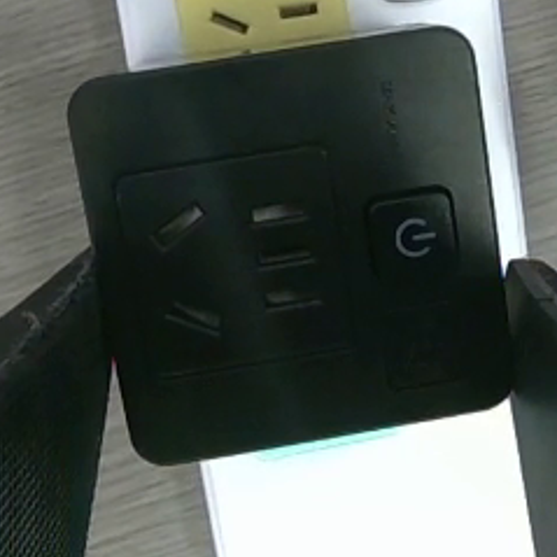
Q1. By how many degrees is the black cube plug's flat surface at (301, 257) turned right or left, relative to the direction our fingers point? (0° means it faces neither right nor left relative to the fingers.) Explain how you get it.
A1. Normal (right, down, forward): [0.00, 0.22, -0.98]
Fingers: [0.03, -0.84, 0.54]
Result: 5 degrees right

